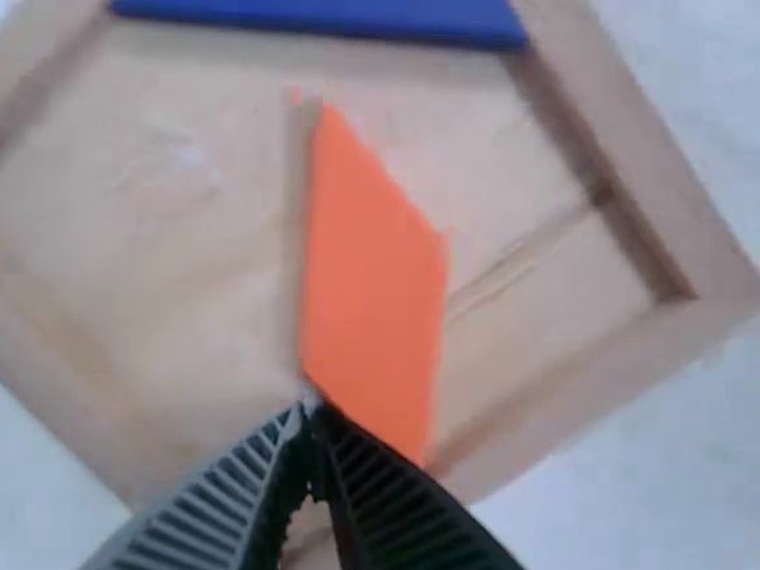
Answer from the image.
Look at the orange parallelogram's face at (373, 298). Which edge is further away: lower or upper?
Lower.
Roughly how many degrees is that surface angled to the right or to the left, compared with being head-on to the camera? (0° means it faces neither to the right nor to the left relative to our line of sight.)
0 degrees.
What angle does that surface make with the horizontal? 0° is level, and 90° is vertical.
1 degree.
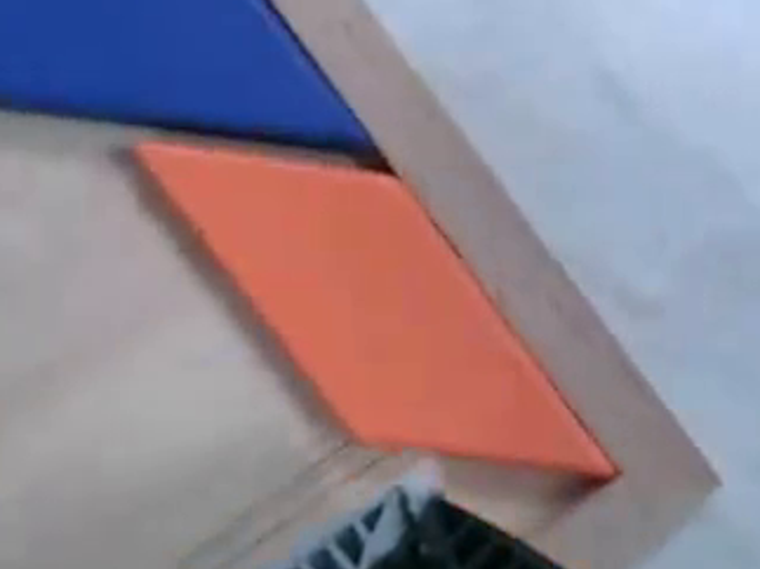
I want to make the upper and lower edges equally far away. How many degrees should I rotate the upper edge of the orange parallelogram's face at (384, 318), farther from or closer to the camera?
Turn it 4 degrees farther from the camera.
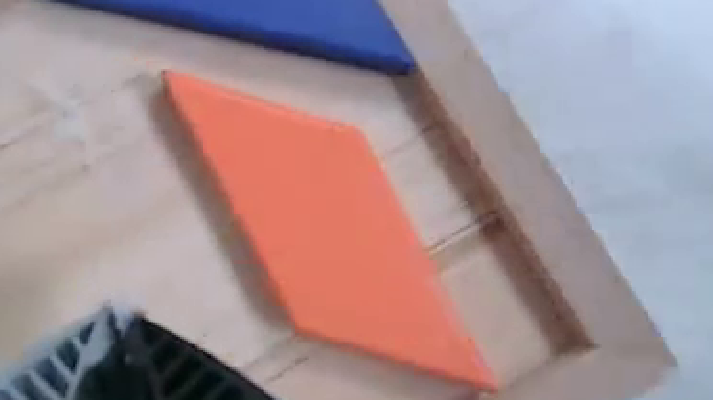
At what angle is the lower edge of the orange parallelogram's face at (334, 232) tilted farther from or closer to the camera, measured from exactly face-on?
2 degrees farther.
